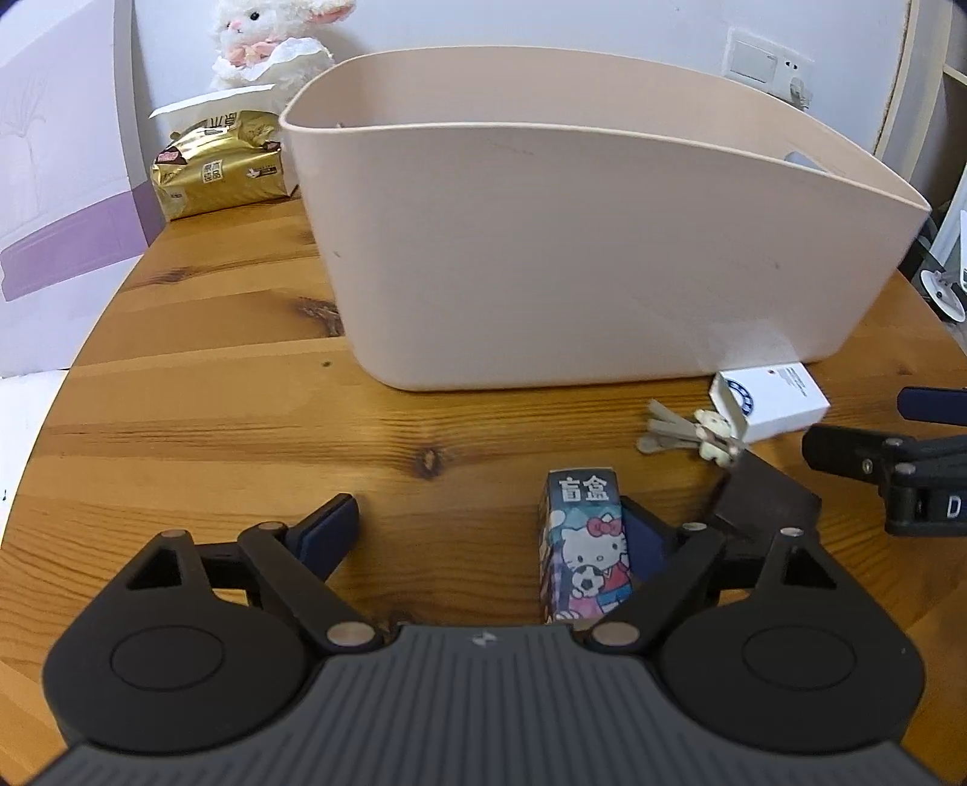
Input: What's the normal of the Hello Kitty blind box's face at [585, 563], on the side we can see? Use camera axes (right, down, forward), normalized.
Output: [-0.05, -0.66, -0.75]
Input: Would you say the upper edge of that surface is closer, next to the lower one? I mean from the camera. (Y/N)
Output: N
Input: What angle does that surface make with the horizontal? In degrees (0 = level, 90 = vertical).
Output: 4°
